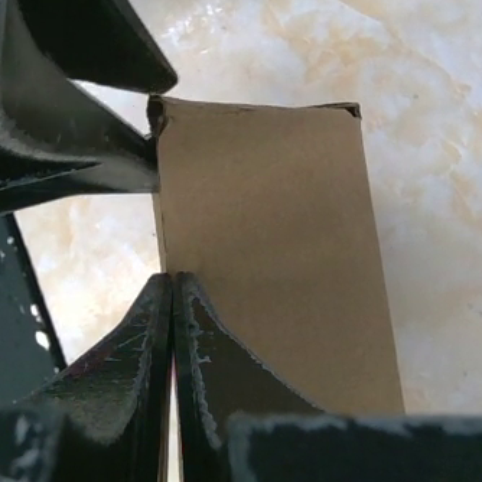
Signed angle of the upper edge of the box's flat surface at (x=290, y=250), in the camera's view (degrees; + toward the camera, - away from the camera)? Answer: -2
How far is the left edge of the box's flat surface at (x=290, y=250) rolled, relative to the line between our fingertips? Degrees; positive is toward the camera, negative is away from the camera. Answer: 13
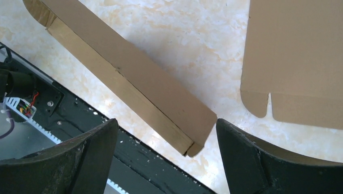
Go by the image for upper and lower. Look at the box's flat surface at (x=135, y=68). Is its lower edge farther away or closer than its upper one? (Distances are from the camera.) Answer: closer
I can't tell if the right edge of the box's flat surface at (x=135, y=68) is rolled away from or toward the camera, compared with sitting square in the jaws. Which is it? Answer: away
